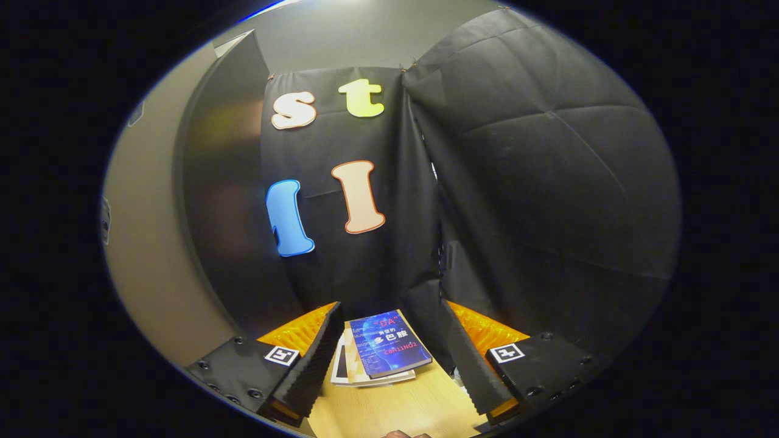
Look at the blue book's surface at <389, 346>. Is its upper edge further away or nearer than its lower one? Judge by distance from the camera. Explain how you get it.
Normal (right, down, forward): x=-0.20, y=-0.96, z=-0.20
Result: Further away.
